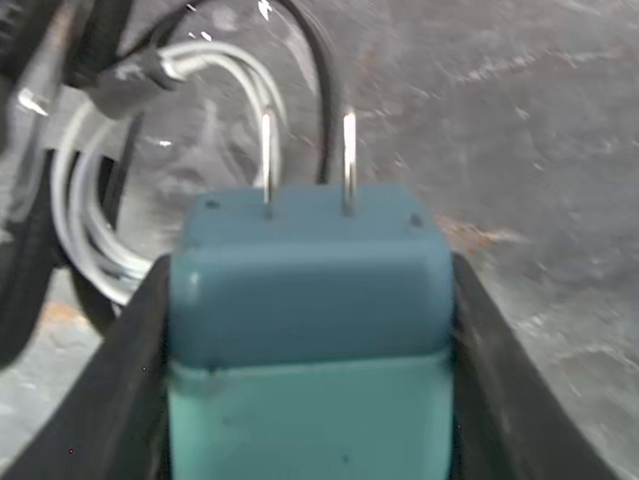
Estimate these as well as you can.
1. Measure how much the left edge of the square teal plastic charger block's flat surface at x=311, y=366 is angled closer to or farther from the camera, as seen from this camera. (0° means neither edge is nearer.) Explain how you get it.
Normal (right, down, forward): [0.10, 0.36, -0.93]
Result: 6 degrees closer.
